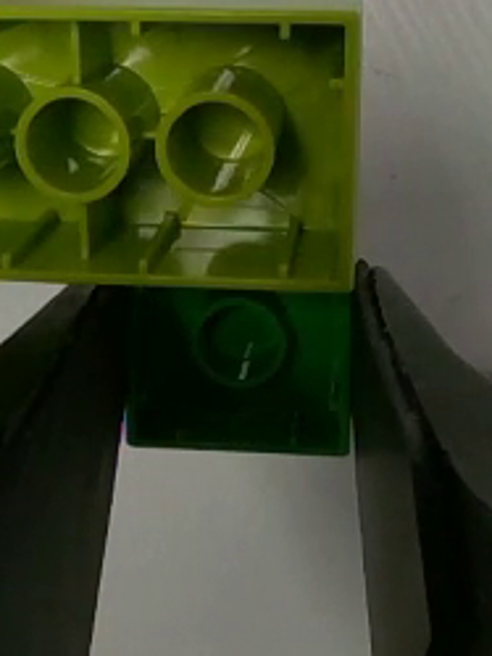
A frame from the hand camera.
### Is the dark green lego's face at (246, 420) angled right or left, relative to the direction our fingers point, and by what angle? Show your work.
Normal (right, down, forward): [-0.10, 0.34, -0.94]
Fingers: [0.03, -0.86, 0.51]
Result: Left by 5°.

